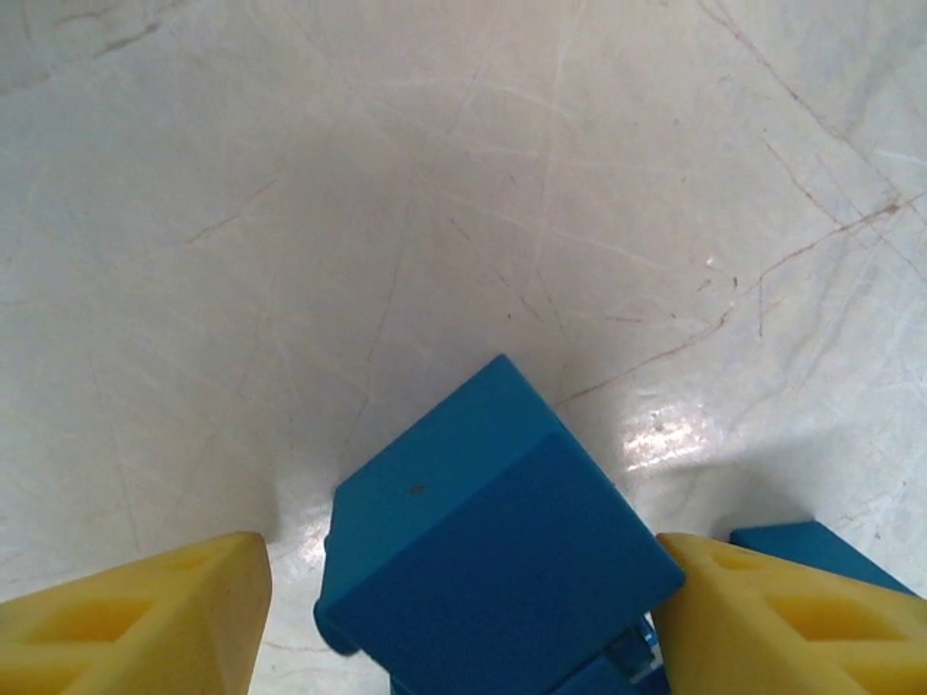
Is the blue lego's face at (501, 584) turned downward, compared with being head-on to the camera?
Yes.
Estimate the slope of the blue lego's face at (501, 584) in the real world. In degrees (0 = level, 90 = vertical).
2°.
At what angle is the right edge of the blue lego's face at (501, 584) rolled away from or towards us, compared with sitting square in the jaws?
6° away from us.
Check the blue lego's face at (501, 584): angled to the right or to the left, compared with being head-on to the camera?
To the right.
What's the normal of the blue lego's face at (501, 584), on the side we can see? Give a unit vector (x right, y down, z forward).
(0.11, 0.24, -0.96)
